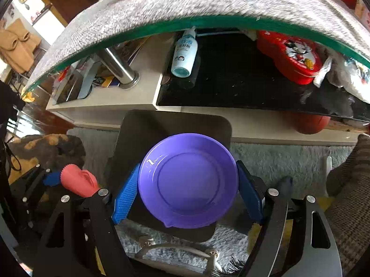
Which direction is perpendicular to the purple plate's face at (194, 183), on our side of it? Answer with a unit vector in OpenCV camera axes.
x=-0.07, y=-0.38, z=-0.92
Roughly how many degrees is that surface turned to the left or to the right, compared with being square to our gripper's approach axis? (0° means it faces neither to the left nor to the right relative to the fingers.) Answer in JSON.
{"direction": "left", "degrees": 5}
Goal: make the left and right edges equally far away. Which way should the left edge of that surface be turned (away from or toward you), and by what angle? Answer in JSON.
{"turn": "toward", "degrees": 1}
